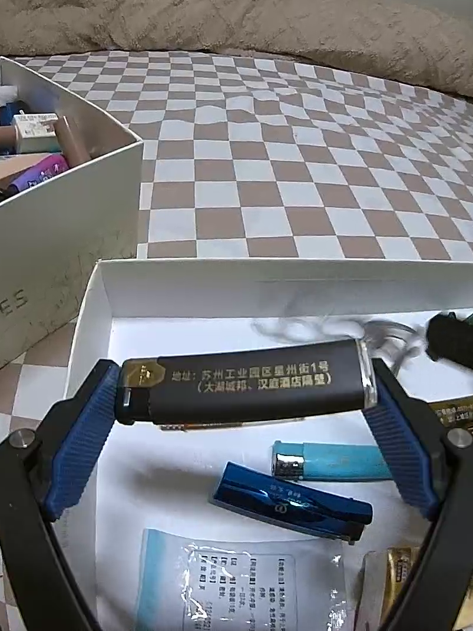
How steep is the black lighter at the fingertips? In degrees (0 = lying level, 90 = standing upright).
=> 14 degrees
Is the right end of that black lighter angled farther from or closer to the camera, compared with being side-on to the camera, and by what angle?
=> Closer to the camera by 6 degrees
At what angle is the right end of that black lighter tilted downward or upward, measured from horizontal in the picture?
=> Upward by 5 degrees
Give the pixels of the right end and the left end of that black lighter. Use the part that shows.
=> 373,372 and 114,395
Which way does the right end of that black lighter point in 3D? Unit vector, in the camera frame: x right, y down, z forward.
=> (0.99, -0.11, -0.10)
